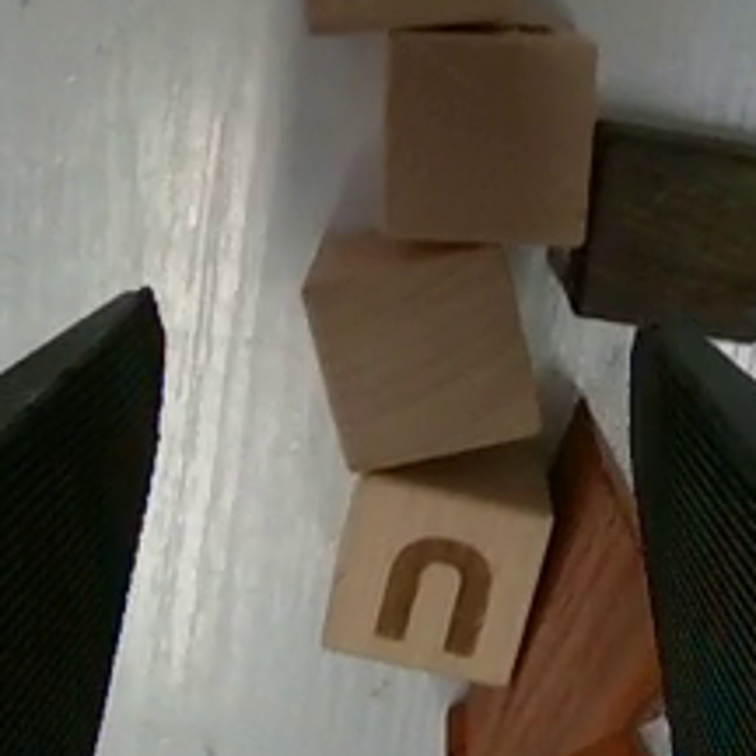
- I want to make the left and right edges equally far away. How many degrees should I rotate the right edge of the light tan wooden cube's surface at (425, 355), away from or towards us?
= Turn it away from us by 1°
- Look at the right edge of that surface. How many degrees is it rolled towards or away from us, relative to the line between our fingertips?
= Away by 1°
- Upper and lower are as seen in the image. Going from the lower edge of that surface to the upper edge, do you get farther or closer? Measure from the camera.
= Closer
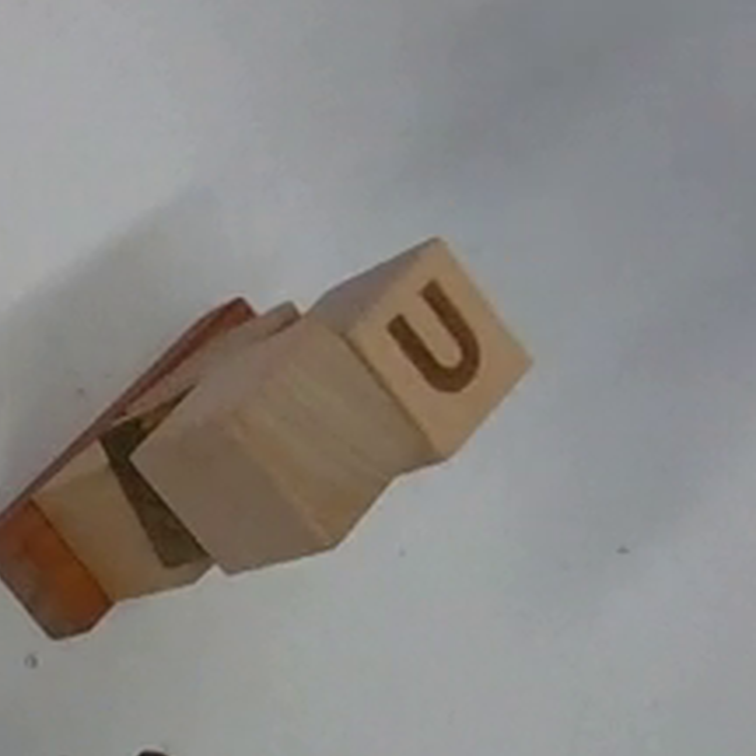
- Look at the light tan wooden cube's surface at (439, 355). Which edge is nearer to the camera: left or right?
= Left
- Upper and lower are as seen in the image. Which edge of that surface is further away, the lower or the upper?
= Upper
